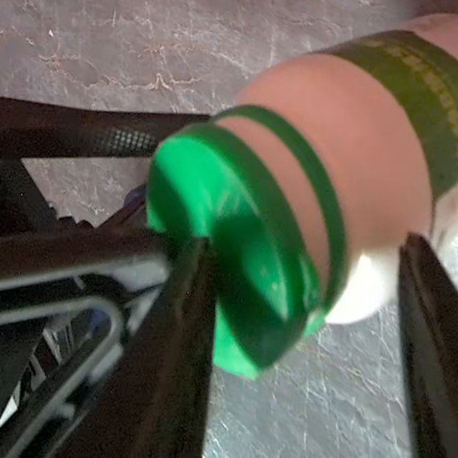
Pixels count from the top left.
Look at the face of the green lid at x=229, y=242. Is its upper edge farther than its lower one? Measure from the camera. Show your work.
Normal (right, down, forward): (-0.67, 0.36, -0.65)
Result: no
